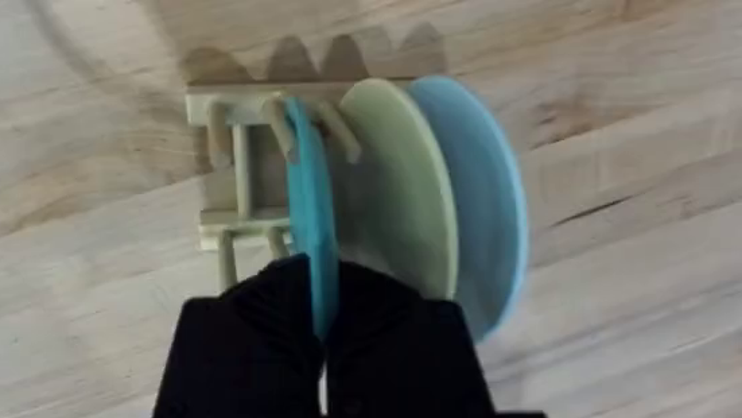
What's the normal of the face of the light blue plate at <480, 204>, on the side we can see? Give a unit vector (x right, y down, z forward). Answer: [-0.88, 0.08, -0.48]
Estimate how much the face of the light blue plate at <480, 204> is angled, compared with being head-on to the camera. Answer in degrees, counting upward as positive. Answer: -6
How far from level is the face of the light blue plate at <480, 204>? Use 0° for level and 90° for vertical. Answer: 80 deg.
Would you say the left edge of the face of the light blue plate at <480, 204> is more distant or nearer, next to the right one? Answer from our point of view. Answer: More distant.
